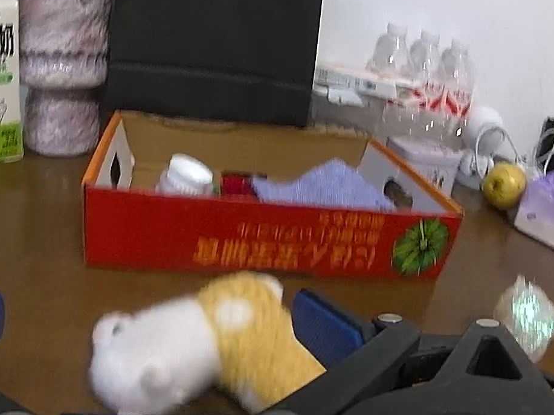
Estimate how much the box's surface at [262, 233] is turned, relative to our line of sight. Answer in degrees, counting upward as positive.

-32

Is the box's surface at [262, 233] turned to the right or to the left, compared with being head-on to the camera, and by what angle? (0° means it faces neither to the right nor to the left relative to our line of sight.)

12° right

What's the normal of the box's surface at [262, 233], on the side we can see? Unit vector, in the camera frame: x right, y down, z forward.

[0.20, 0.47, -0.86]

